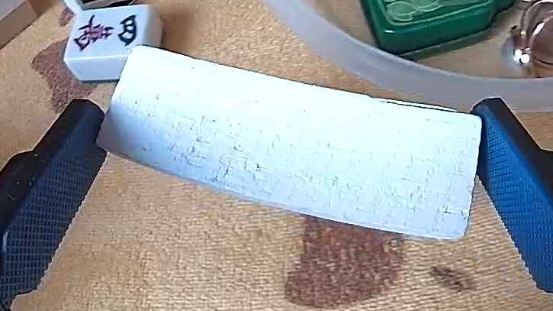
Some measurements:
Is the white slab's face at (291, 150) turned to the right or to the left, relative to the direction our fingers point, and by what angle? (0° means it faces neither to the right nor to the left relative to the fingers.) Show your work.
Normal (right, down, forward): x=-0.15, y=-0.10, z=-0.98
Fingers: x=0.02, y=-0.61, z=0.80
Result: Left by 10°
